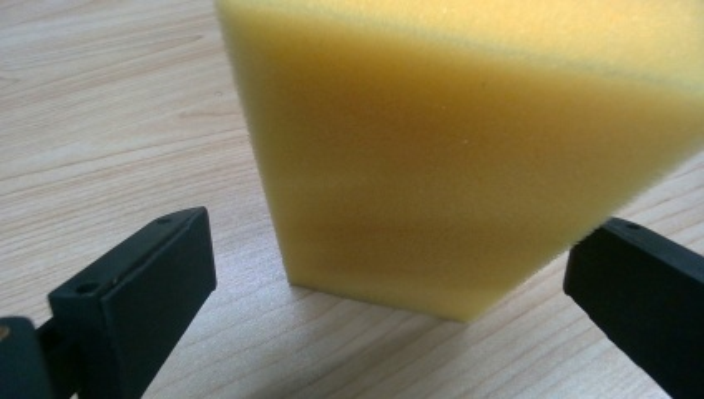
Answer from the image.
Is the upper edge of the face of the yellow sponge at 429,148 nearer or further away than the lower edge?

nearer

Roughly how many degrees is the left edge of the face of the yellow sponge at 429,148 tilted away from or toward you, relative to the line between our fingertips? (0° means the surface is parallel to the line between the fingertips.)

away by 11°

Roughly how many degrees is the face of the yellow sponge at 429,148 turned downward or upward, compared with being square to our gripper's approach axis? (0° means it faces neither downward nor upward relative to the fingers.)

down by 39°

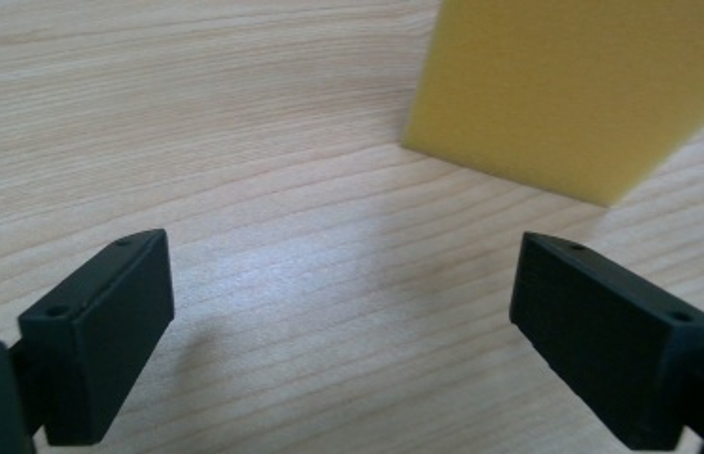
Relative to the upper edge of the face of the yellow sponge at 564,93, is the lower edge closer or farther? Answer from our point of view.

farther

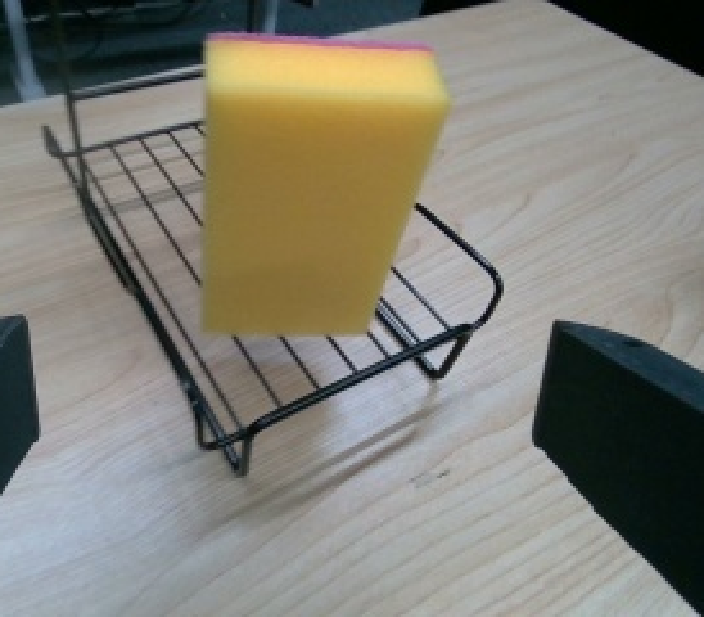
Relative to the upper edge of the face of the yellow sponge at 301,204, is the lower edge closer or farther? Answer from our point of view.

farther

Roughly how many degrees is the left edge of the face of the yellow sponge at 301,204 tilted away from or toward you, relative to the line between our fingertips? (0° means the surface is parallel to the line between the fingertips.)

away by 2°

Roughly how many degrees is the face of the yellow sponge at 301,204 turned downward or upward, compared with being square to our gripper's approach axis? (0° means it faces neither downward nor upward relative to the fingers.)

down by 31°

